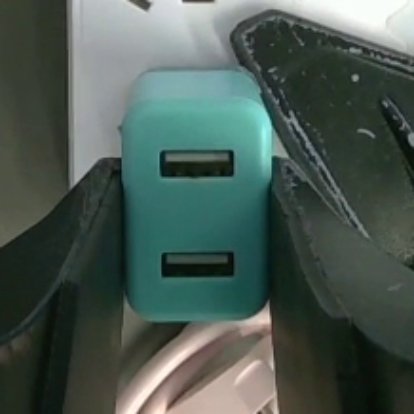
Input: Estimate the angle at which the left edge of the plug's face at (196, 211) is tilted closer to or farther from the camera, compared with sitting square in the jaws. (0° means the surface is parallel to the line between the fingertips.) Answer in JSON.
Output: {"direction": "closer", "degrees": 4}
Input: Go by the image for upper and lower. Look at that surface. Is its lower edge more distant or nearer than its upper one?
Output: More distant.
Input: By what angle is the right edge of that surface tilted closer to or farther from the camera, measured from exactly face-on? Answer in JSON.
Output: {"direction": "farther", "degrees": 3}
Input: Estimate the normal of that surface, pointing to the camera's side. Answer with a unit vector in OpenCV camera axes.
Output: (0.07, 0.27, -0.96)
